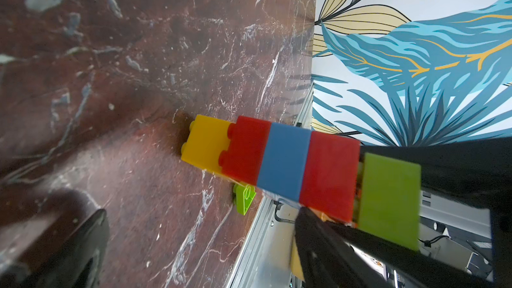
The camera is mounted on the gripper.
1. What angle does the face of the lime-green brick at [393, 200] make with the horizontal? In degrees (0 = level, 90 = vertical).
79°
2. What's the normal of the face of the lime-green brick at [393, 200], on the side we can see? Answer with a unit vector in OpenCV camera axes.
(-0.08, -0.14, -0.99)
